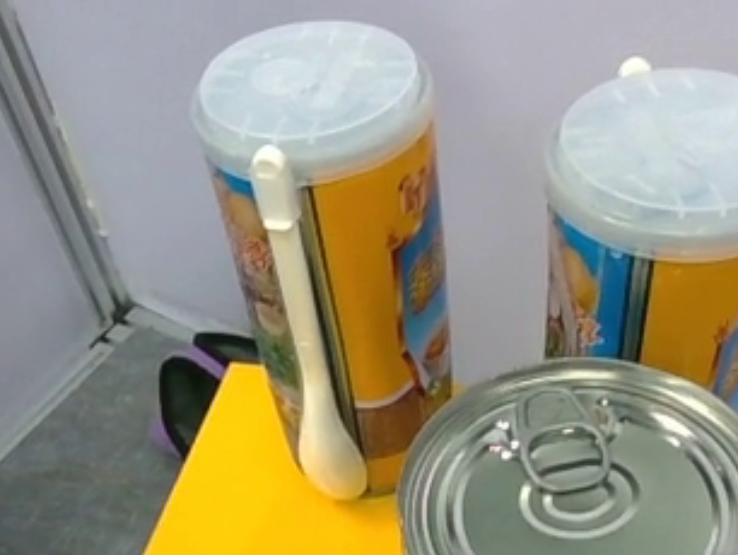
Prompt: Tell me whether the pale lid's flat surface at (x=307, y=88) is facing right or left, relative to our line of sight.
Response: Left.

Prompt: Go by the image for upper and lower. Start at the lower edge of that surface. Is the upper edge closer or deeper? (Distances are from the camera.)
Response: Deeper.

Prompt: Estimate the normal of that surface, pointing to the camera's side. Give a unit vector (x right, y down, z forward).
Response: x=-0.10, y=-0.77, z=-0.63

